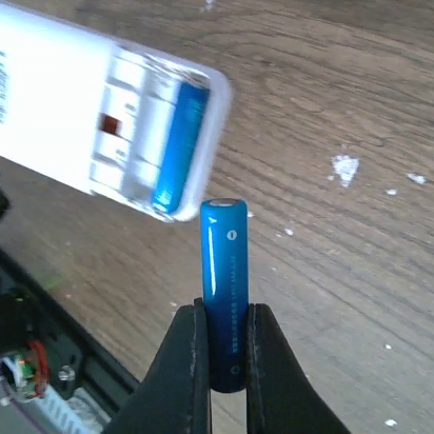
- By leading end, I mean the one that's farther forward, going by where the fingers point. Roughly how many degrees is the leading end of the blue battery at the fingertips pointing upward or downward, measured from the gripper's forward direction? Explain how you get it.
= Ends: upper column 219, row 199; lower column 230, row 392
Axis, lower to upper (right, down, forward): [-0.06, -0.98, -0.20]
Fingers: [0.06, -0.50, 0.86]
Result: 72 degrees upward
